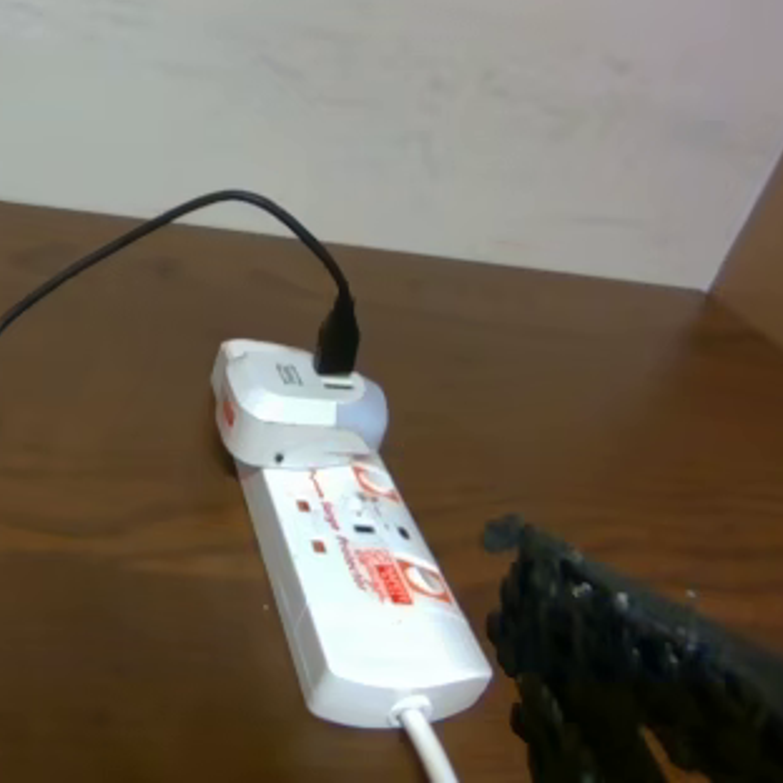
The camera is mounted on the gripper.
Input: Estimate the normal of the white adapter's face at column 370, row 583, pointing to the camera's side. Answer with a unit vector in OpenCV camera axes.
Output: (0.28, -0.80, -0.53)
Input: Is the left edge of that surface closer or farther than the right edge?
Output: closer
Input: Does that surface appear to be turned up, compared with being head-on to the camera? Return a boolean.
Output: true
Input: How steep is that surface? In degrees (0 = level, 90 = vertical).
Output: 3°
